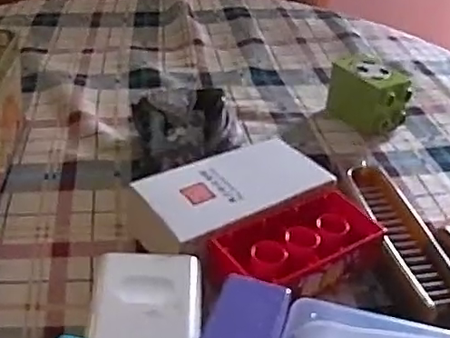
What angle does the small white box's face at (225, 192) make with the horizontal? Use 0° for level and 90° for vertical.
2°
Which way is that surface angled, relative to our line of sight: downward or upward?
up
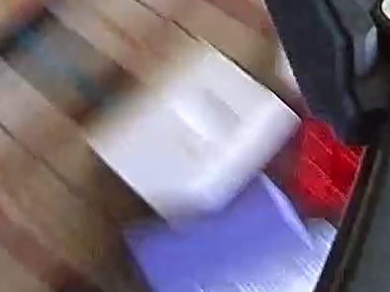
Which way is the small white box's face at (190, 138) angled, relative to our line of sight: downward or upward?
up
